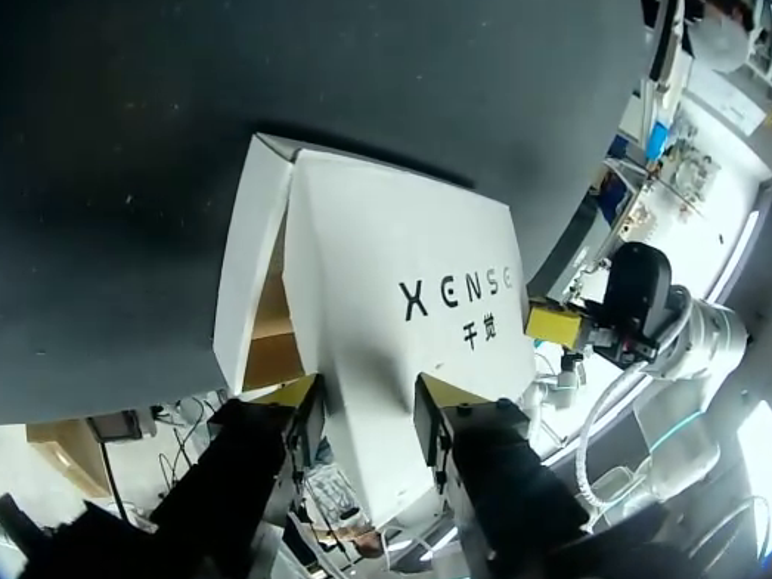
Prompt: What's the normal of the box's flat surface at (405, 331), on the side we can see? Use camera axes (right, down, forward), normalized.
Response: (0.72, -0.08, -0.69)

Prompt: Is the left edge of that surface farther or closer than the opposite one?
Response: Closer.

